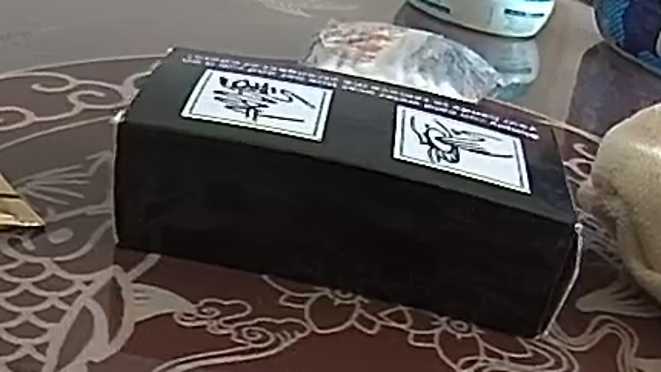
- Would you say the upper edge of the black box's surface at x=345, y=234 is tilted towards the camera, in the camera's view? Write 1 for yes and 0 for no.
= 1
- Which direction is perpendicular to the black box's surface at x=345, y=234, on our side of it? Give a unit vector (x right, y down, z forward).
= [-0.10, 0.42, -0.90]
